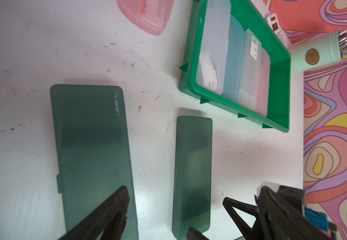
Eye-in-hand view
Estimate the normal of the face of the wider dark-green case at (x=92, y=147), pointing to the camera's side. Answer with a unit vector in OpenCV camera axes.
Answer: (0.47, -0.03, -0.88)
